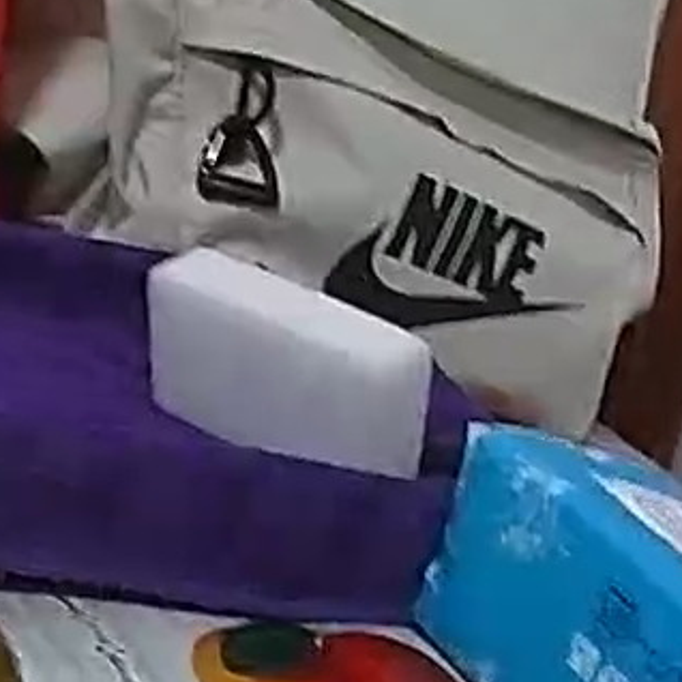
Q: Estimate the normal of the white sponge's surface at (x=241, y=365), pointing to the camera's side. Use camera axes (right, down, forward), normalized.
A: (-0.52, 0.24, -0.82)
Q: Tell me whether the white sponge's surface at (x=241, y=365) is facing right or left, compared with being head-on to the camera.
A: Left.
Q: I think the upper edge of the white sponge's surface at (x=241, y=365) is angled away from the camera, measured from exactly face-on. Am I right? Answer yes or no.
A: No.
